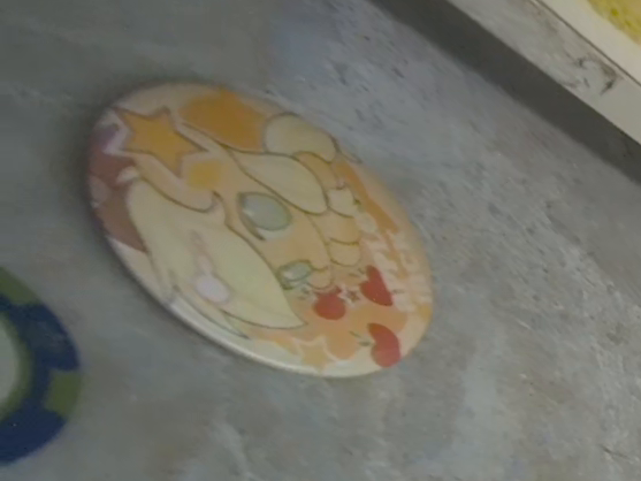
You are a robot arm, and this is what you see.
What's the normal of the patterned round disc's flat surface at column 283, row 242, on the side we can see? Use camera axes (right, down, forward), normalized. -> [0.49, -0.33, -0.81]
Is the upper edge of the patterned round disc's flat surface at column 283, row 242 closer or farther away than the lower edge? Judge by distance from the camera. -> farther away
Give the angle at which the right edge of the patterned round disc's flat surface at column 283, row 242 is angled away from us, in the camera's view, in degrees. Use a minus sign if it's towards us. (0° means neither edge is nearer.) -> 30
